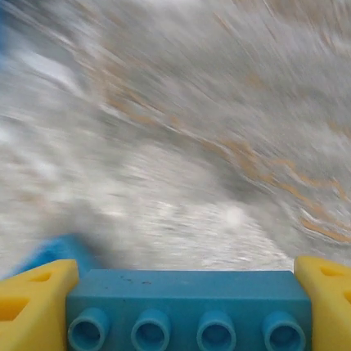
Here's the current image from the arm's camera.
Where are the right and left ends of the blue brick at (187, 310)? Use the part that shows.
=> (312, 316) and (66, 303)
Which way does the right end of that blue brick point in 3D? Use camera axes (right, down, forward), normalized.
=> [1.00, 0.02, -0.08]
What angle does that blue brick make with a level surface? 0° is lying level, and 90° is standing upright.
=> 3 deg
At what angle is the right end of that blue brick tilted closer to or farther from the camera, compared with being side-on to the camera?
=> 2 deg closer
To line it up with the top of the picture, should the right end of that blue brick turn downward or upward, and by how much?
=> turn it 3 deg up
